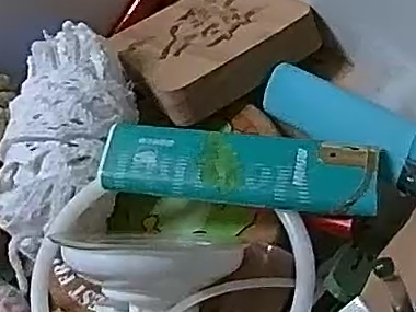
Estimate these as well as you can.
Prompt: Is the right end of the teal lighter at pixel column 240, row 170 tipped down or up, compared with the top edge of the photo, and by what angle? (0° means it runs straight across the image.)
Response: 6 degrees down.

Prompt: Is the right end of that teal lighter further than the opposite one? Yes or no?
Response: No.

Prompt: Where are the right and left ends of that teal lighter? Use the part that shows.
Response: column 380, row 184 and column 101, row 154

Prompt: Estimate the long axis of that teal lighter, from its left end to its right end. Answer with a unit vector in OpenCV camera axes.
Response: [0.97, 0.10, -0.23]

